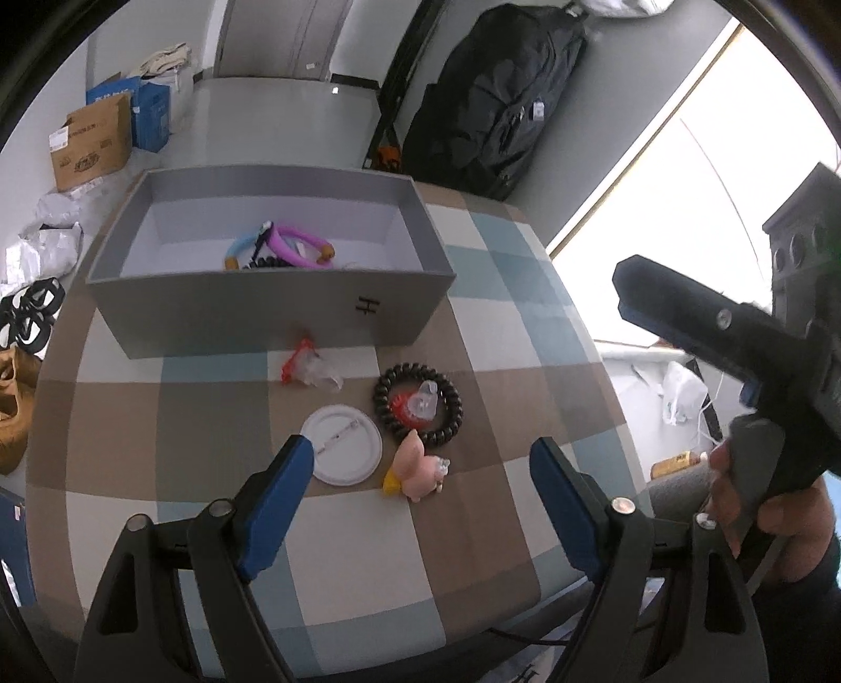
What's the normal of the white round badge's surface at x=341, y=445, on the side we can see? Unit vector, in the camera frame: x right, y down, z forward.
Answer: x=0.35, y=-0.53, z=-0.77
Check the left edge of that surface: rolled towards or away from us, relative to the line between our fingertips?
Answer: Towards us.
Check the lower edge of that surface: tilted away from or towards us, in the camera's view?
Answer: Towards us.
